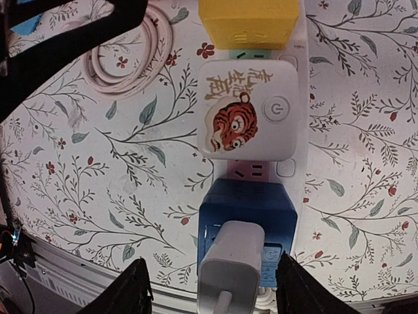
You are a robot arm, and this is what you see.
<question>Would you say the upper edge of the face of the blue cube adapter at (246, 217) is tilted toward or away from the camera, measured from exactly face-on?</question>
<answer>Toward</answer>
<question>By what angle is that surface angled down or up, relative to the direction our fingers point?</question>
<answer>21 deg up</answer>
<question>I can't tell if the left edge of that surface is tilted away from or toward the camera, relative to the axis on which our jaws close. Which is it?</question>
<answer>Away</answer>
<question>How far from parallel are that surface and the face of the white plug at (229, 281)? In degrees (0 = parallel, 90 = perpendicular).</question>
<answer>3 deg</answer>
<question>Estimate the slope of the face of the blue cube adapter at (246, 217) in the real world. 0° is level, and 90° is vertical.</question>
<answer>4 deg</answer>
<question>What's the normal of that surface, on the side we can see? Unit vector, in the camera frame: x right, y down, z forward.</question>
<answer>x=-0.17, y=0.08, z=-0.98</answer>
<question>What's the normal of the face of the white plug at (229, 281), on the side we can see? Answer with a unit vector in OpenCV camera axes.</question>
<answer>x=-0.22, y=0.09, z=-0.97</answer>
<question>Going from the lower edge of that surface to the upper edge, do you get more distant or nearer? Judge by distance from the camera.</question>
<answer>Nearer</answer>
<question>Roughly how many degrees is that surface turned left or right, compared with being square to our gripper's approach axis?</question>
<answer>13 deg left</answer>
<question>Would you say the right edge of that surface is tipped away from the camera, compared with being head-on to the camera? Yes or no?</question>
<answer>No</answer>
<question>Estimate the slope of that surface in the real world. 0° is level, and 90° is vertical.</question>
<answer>4 deg</answer>
